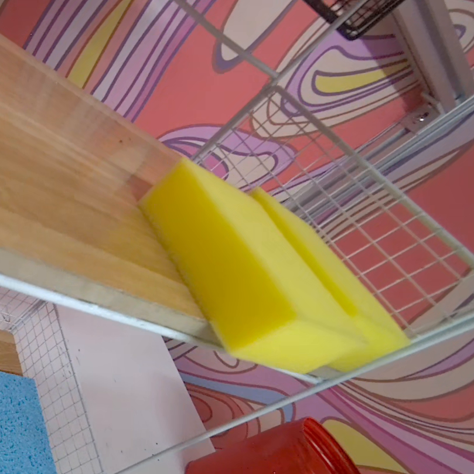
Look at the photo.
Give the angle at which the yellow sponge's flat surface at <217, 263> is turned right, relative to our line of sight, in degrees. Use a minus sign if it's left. -27
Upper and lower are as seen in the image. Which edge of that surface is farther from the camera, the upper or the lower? Upper.
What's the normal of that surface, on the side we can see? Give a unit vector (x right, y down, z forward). x=-0.41, y=-0.31, z=-0.86
